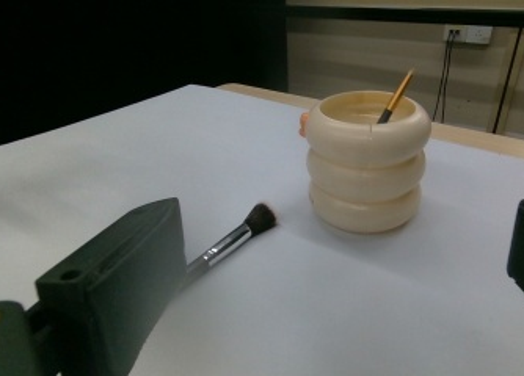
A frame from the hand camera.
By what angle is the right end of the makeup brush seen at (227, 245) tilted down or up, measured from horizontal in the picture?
37 degrees up
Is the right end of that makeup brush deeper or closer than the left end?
deeper
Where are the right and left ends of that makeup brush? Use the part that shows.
(272, 211) and (178, 282)
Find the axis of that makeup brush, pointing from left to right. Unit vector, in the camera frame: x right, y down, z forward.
x=0.71, y=-0.48, z=0.52
